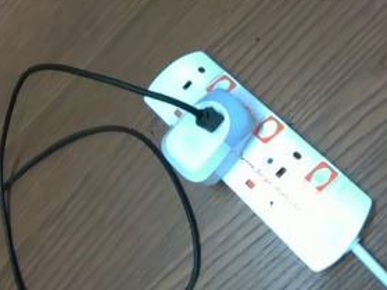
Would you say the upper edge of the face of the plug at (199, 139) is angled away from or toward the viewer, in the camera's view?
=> Away
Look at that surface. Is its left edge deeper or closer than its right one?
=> Deeper
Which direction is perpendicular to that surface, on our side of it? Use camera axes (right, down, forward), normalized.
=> [-0.39, -0.16, -0.91]
